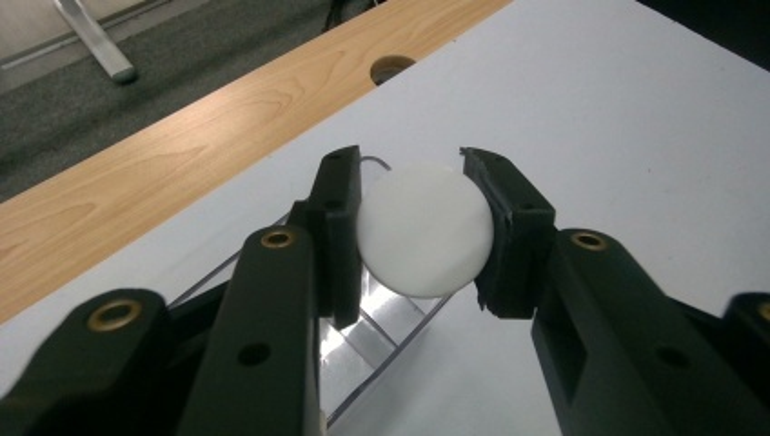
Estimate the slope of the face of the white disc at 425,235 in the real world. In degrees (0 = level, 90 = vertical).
17°

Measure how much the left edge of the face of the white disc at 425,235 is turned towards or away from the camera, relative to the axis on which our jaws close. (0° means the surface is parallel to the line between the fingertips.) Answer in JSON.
{"direction": "away", "degrees": 1}

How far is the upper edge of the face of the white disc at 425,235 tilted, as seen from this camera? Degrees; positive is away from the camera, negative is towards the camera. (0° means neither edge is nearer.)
10

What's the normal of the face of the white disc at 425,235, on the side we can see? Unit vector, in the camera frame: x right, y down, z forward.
[-0.01, -0.22, -0.98]

